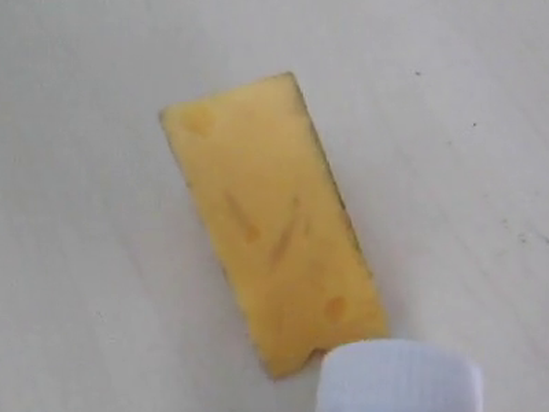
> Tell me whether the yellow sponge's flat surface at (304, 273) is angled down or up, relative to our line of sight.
down
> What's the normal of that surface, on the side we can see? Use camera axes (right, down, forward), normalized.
(0.06, 0.12, -0.99)
